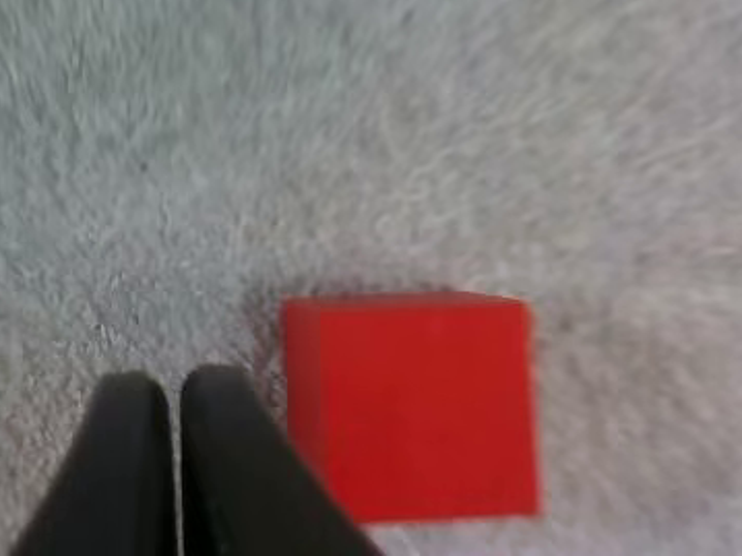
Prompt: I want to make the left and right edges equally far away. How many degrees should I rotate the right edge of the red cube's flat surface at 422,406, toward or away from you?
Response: turn it toward me by 15 deg

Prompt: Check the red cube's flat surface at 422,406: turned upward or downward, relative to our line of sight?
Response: down

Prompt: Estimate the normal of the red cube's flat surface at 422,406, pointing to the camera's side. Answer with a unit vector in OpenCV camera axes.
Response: (0.22, 0.07, -0.97)

